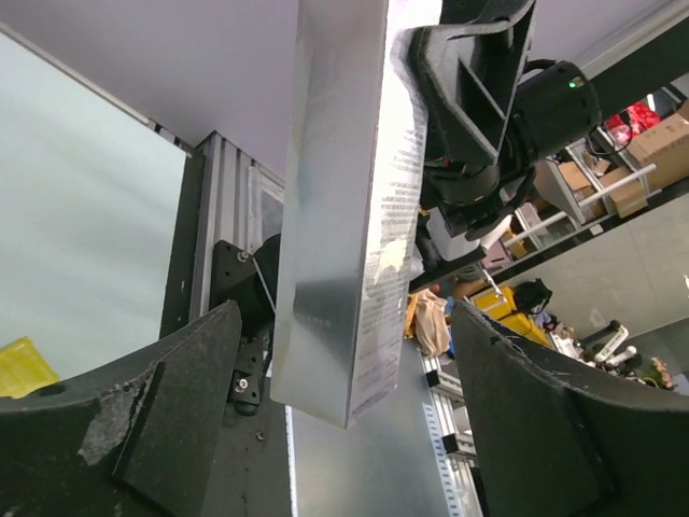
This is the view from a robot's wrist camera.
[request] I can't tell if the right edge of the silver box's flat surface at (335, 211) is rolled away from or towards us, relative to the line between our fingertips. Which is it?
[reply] towards us
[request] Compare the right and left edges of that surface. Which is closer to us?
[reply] the right edge
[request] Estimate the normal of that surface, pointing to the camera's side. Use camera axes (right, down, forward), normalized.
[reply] x=-0.51, y=0.07, z=-0.86
